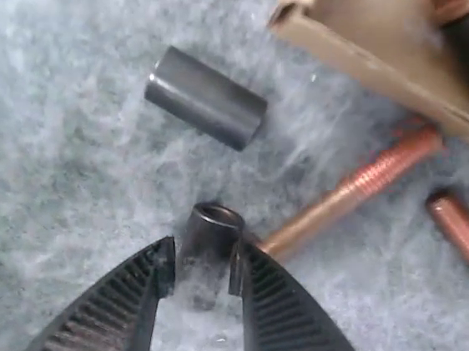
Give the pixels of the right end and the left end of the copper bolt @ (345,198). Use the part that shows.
(437,131) and (265,255)
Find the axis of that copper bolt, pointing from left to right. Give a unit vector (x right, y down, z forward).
x=0.78, y=-0.62, z=-0.13
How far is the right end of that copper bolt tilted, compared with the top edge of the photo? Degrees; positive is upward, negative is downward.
36
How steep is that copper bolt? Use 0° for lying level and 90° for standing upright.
1°
